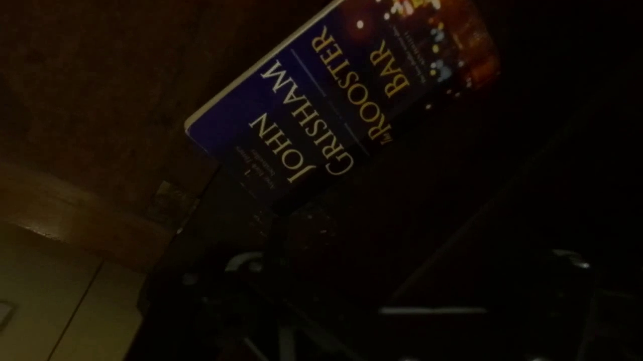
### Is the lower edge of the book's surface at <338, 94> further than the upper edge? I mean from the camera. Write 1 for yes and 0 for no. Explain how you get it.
Normal (right, down, forward): x=0.11, y=0.49, z=-0.86
Result: 1

